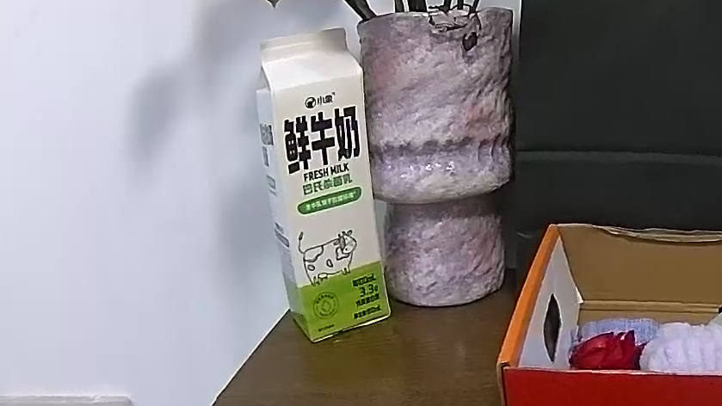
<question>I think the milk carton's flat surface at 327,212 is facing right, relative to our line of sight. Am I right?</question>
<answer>yes</answer>
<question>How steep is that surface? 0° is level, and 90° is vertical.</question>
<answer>89°</answer>
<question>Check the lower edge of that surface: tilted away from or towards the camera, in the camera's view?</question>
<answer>away</answer>
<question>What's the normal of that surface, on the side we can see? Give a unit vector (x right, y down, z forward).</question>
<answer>x=0.31, y=0.16, z=-0.94</answer>
